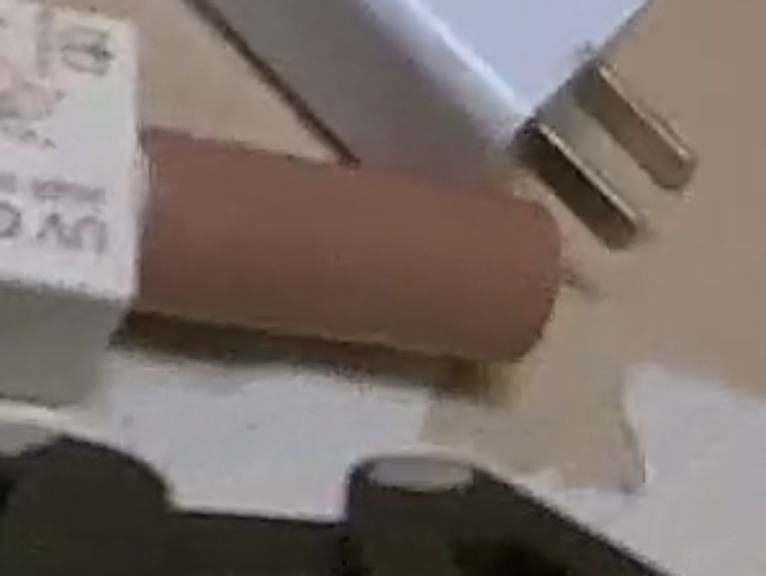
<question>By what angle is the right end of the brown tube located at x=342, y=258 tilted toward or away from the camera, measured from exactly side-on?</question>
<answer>Away from the camera by 22 deg</answer>
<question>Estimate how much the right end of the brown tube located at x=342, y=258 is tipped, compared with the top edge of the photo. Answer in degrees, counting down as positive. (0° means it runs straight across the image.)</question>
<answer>11</answer>
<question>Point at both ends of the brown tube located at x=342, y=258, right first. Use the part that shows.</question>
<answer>x=557, y=297 and x=126, y=216</answer>
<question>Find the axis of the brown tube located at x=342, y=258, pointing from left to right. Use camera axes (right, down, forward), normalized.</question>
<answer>x=0.90, y=0.18, z=0.40</answer>
